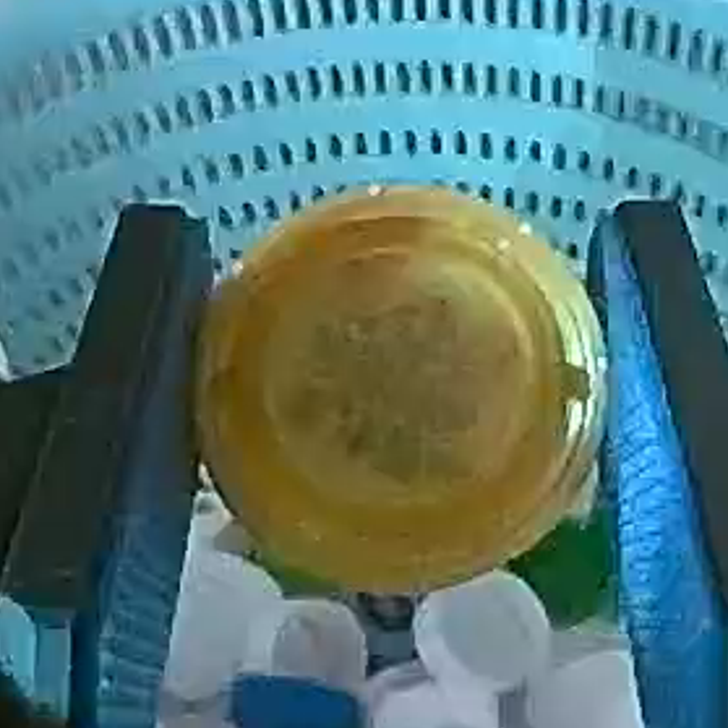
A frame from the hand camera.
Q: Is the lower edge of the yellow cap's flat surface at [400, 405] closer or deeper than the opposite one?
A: deeper
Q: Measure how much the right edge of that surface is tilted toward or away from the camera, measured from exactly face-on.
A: 1 deg toward the camera
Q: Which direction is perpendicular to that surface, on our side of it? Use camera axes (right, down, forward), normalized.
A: (-0.04, 0.11, -0.99)
